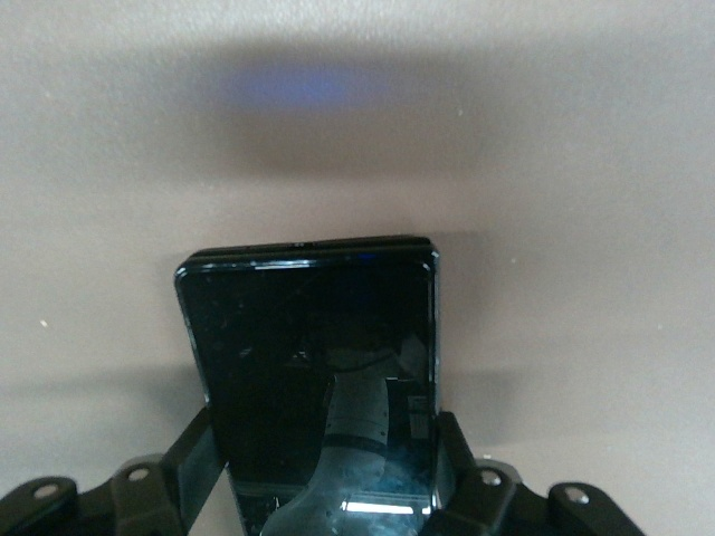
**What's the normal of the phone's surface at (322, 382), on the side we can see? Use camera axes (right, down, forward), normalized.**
[-0.07, 0.34, -0.94]

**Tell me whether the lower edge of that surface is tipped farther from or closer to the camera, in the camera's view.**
farther

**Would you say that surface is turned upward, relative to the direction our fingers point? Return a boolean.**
false

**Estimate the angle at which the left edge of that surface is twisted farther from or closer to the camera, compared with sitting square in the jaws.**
4 deg farther

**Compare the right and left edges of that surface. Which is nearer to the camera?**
right

